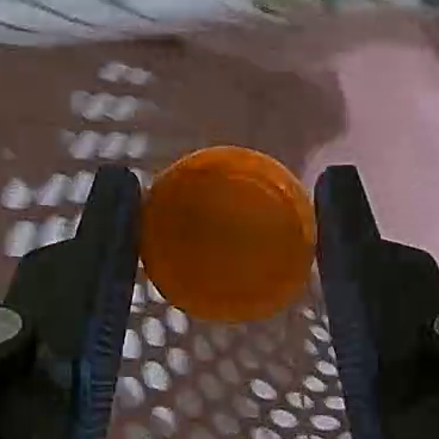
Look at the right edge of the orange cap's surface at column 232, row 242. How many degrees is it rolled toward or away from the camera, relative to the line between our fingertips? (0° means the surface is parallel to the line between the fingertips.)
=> 5° toward the camera
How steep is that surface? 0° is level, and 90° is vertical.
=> 23°
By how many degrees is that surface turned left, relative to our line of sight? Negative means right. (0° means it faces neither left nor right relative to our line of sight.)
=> 4
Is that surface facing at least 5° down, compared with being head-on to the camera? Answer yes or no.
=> yes
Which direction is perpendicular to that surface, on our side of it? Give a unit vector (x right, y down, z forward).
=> [-0.09, 0.23, -0.97]
